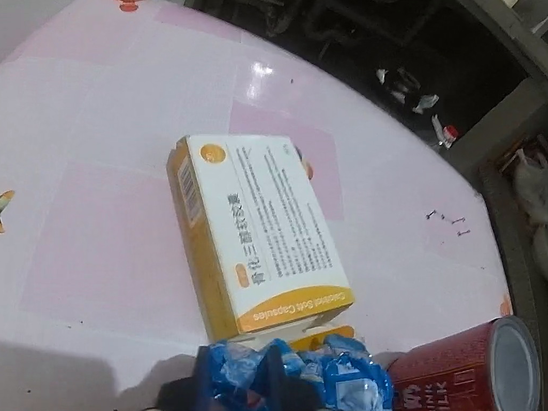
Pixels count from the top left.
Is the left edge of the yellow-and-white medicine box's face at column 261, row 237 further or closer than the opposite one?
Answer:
Closer
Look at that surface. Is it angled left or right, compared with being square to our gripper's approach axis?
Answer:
Right
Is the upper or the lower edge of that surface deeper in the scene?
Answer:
Upper
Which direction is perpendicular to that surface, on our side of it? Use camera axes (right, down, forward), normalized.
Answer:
x=0.40, y=-0.51, z=-0.76
